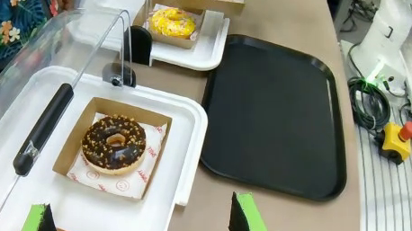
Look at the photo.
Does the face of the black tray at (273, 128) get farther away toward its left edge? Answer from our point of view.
No.

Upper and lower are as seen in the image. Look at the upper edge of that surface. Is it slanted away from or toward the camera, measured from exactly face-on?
Away.

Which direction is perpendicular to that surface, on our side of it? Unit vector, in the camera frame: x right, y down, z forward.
(0.19, -0.62, -0.76)

